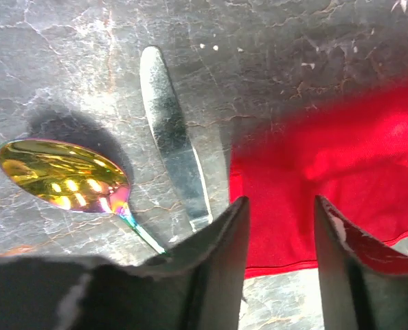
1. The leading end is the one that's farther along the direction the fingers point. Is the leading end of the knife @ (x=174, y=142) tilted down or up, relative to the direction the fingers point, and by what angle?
69° up
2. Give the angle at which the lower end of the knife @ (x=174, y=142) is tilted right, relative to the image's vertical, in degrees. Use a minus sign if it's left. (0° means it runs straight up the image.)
19
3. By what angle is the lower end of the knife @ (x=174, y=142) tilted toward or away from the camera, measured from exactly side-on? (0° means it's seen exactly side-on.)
23° away
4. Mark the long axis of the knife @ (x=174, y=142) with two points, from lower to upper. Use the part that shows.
(x=204, y=228) and (x=142, y=48)
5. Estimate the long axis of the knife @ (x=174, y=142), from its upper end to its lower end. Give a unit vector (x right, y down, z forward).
[0.25, 0.86, 0.44]
